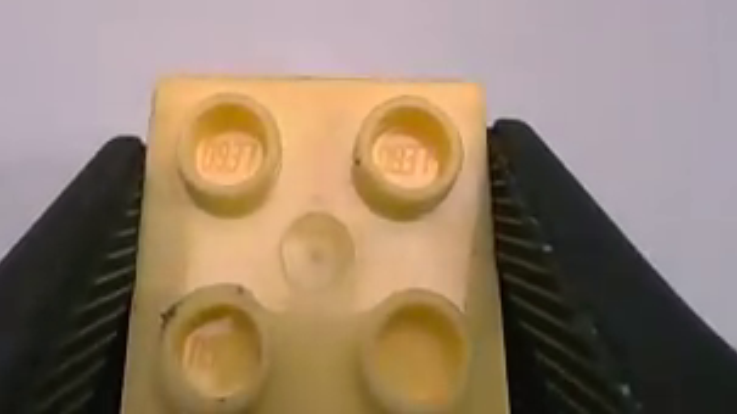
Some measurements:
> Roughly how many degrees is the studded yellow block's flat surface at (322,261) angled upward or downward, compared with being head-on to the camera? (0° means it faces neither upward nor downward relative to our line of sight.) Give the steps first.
Normal (right, down, forward): x=0.07, y=-0.19, z=-0.98
Result: Up by 8 deg
